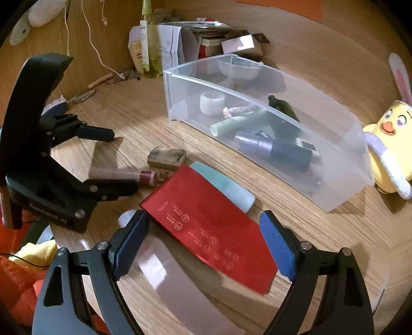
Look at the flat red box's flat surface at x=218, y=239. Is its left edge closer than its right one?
Yes
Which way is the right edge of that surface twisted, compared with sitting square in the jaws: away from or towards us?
Away from us
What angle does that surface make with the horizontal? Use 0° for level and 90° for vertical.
19 deg
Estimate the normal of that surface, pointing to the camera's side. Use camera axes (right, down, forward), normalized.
x=0.31, y=-0.42, z=-0.85
